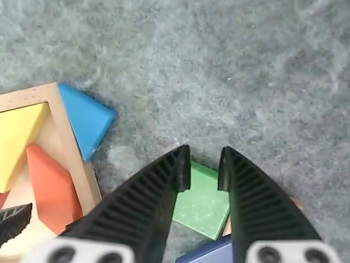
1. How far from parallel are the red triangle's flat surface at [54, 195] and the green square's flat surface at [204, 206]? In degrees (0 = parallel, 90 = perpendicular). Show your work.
Normal (right, down, forward): (-0.32, 0.25, -0.92)
Other normal: (-0.34, 0.21, -0.91)
Result: 2 degrees.
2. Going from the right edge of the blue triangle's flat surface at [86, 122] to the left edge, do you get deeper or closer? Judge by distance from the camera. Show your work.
Normal (right, down, forward): (-0.24, 0.25, -0.94)
Result: Deeper.
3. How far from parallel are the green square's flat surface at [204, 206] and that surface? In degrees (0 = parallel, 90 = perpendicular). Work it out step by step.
Normal (right, down, forward): (-0.34, 0.21, -0.91)
Other normal: (-0.24, 0.25, -0.94)
Result: 6 degrees.
